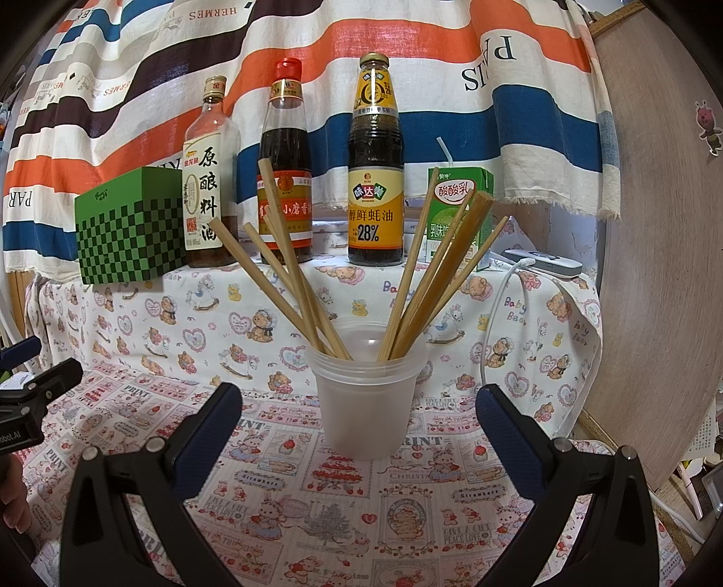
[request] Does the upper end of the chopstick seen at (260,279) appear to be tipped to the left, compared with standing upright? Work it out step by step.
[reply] Ends: upper (212,219); lower (311,338)
Axis, lower to upper (right, down, forward): [-0.49, -0.72, -0.49]
Up: [0.01, -0.97, -0.24]
Result: Yes.
